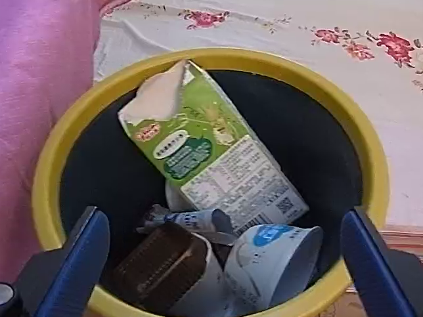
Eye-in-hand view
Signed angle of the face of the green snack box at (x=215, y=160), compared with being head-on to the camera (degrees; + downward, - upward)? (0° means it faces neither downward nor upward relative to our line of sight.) 16
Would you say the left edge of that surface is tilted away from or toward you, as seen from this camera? Toward
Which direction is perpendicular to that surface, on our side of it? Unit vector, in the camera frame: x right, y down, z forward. [0.18, 0.26, -0.95]
